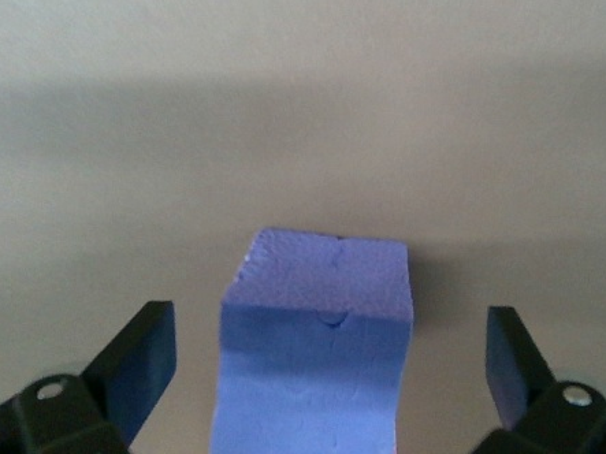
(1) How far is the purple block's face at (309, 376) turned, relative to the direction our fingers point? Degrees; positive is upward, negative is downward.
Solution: -4
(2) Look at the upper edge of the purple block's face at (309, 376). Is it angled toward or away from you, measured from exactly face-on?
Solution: Toward me
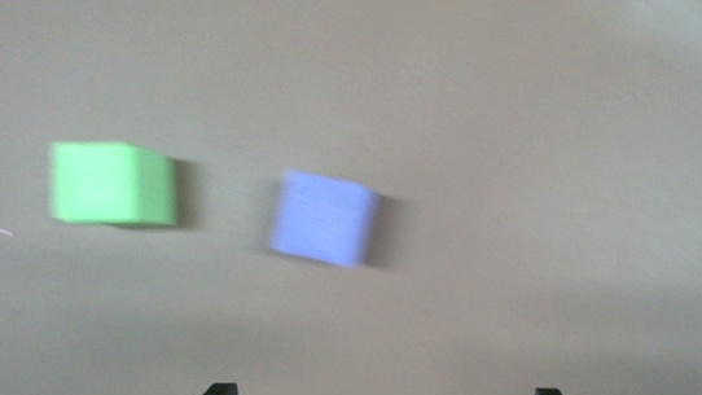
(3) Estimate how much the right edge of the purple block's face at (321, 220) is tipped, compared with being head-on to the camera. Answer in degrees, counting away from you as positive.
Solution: -11
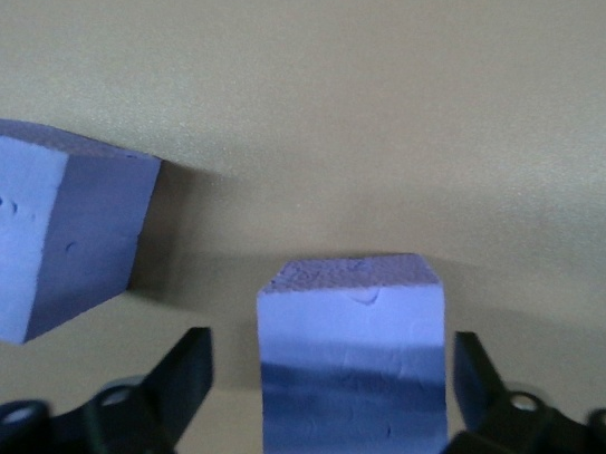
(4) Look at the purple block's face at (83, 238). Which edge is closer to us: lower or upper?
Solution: The upper edge
